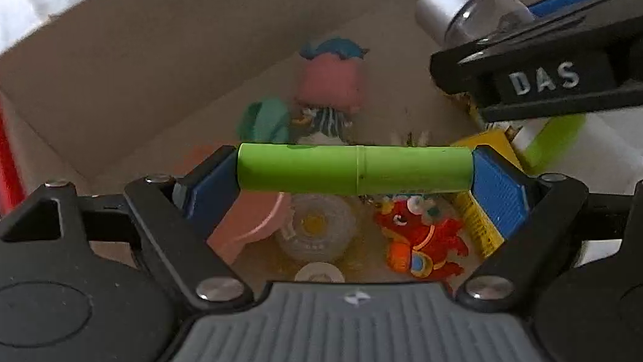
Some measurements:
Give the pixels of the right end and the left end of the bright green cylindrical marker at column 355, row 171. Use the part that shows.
column 472, row 170 and column 237, row 165
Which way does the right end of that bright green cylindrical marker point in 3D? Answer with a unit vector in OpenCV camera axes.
[1.00, 0.03, -0.07]
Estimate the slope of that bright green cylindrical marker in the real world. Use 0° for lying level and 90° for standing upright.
1°
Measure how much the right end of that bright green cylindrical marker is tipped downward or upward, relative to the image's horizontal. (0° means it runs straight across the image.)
1° down
